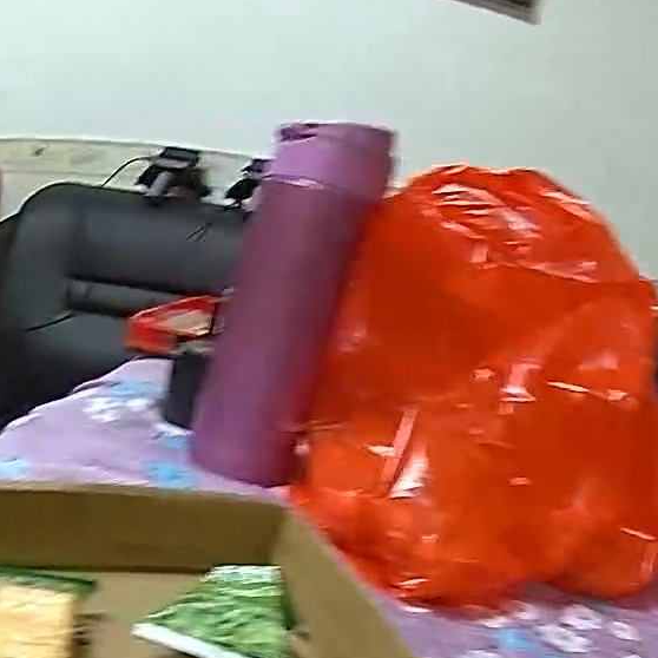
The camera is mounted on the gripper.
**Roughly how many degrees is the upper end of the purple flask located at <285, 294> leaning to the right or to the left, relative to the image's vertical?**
17 deg right

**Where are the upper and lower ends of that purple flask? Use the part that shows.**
<341, 115> and <232, 479>

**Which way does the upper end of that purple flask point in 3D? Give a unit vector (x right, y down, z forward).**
x=0.29, y=-0.96, z=-0.02

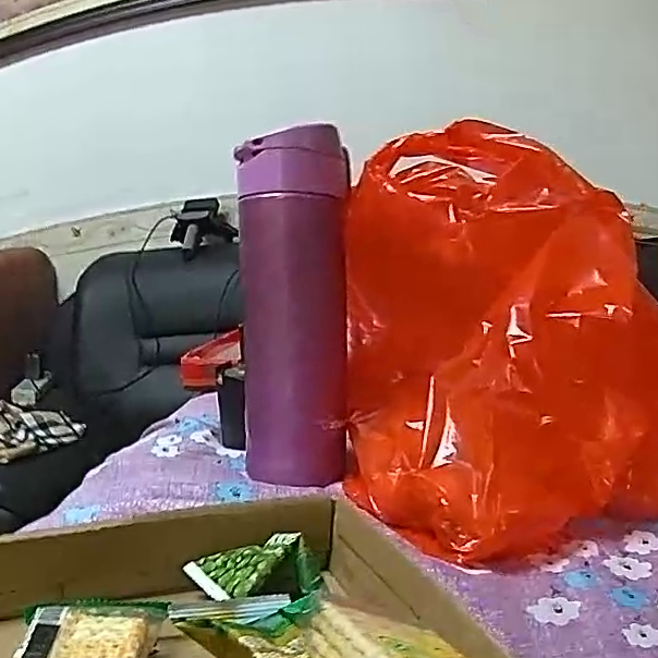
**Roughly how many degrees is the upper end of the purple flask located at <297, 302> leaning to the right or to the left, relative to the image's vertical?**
1 deg left

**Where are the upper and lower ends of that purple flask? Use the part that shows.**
<291, 123> and <295, 485>

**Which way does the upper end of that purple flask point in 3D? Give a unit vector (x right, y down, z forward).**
x=0.03, y=-1.00, z=-0.02

